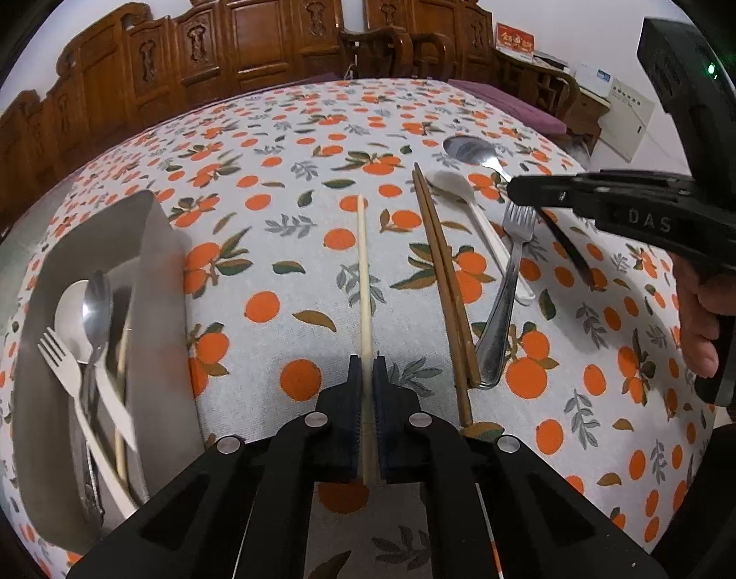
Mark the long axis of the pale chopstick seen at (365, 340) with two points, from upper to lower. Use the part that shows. (361, 194) and (370, 484)
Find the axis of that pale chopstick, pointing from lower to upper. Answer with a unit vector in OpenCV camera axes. (-0.03, -0.81, 0.59)
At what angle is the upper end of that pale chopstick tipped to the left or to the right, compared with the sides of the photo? Left by 2°.
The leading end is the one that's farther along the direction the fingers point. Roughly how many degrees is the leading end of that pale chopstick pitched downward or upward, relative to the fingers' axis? Up by 39°.
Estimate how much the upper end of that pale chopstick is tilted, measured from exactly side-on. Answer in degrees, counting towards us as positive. -35
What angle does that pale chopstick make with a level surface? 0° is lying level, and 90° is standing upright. 0°.
